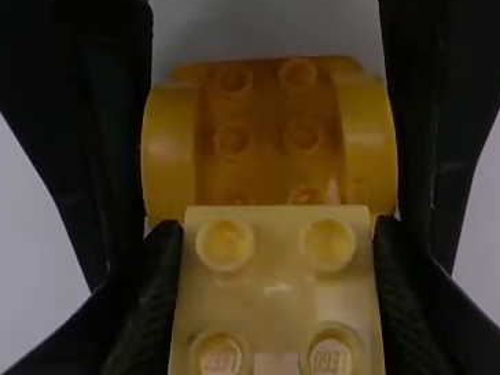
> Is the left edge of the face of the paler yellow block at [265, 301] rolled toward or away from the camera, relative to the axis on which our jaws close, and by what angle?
Toward the camera by 1°.
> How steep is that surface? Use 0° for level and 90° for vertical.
2°.
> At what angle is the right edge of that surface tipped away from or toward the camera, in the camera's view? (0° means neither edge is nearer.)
Toward the camera by 1°.
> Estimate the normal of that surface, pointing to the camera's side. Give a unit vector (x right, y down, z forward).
[-0.04, -0.29, -0.96]
